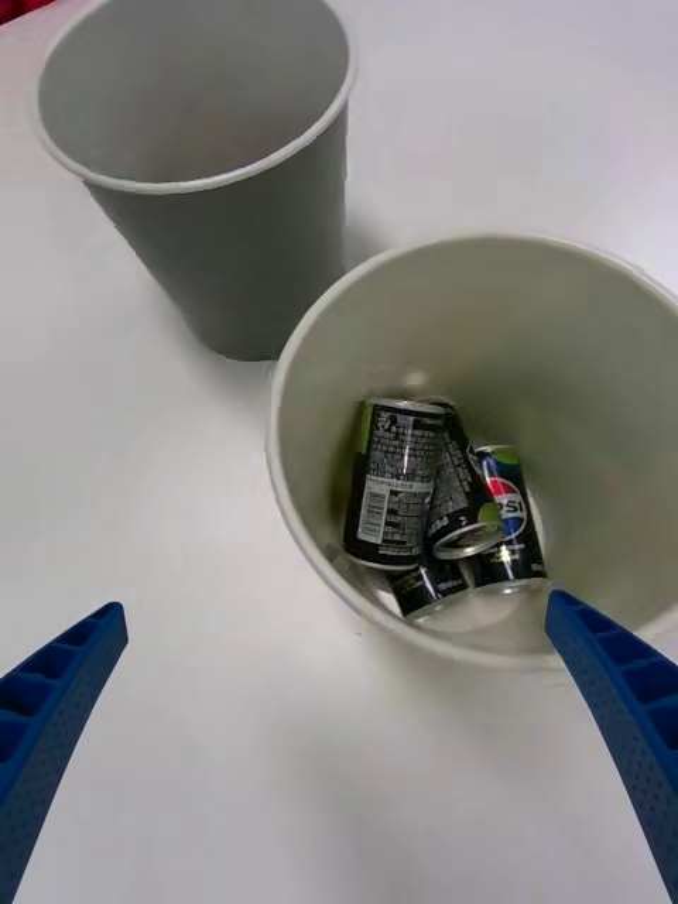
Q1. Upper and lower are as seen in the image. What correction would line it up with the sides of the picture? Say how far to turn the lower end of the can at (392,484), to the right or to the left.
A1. turn it 8° right

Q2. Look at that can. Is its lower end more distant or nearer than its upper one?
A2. more distant

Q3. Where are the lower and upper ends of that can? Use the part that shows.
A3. (381,569) and (403,400)

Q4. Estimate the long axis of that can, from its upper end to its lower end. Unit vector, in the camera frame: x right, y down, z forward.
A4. (-0.12, 0.99, 0.12)

